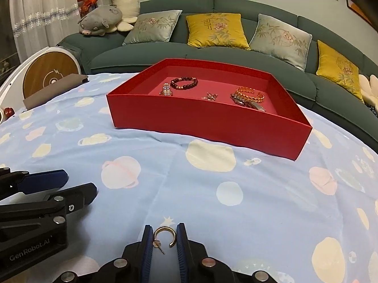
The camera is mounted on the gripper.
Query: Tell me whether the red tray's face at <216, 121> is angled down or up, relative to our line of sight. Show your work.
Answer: Normal (right, down, forward): x=-0.21, y=0.60, z=-0.77
Result: down
